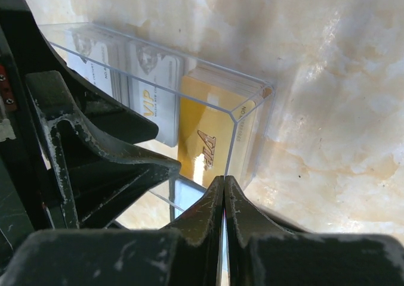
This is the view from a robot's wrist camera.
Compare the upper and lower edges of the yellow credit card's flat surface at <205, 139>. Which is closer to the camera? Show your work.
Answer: Normal (right, down, forward): x=-0.60, y=0.45, z=-0.66
Result: upper
